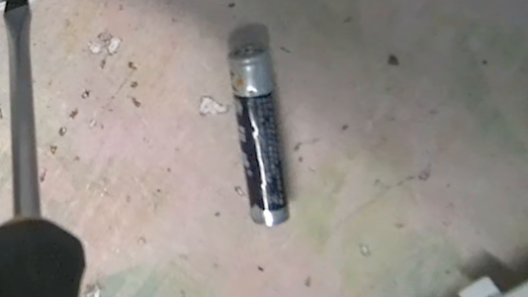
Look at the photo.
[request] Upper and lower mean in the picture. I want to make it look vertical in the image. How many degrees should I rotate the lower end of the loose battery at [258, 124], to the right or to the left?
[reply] turn it 7 degrees left
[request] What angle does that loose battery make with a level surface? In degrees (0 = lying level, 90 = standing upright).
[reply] 2 degrees
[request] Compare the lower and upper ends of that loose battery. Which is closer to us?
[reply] upper
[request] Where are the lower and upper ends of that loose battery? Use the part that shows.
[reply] [271, 226] and [245, 26]
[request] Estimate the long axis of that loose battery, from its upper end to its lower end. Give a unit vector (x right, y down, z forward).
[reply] x=0.10, y=0.94, z=0.34
